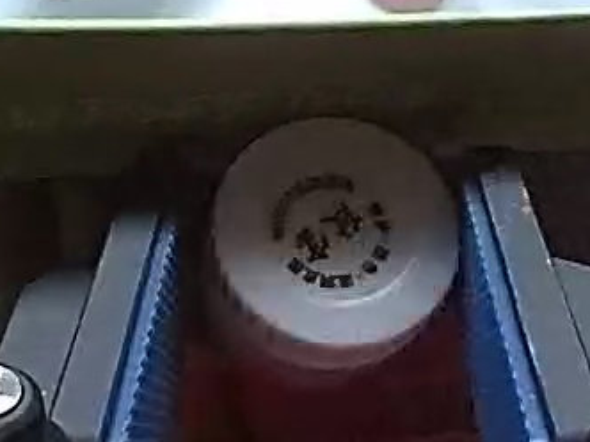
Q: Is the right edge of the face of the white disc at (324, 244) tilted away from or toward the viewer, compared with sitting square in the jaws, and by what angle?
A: away by 6°
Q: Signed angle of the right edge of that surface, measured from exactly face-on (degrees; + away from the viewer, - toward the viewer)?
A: 7
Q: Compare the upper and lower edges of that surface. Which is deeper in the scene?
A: upper
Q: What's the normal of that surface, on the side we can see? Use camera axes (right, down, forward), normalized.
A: (0.09, -0.42, -0.90)
